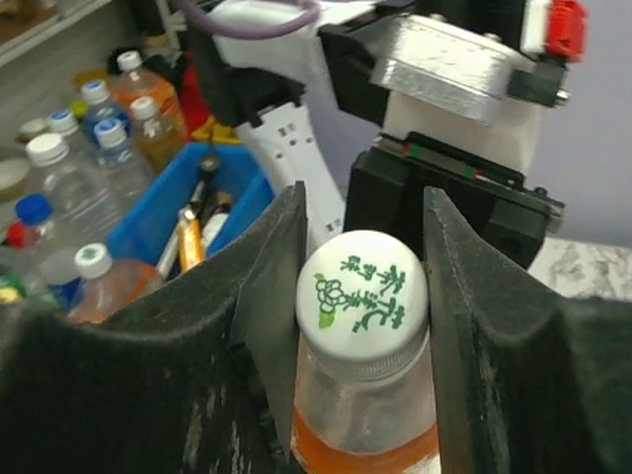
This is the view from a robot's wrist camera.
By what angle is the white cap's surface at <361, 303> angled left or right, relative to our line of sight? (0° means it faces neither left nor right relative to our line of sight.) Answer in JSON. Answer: {"direction": "left", "degrees": 3}
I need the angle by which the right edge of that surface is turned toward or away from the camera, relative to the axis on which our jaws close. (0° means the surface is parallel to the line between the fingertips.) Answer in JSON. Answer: {"direction": "away", "degrees": 1}
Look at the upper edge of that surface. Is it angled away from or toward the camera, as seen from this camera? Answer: Away.
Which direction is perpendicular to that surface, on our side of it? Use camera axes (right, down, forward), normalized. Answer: [-0.12, -0.36, -0.93]
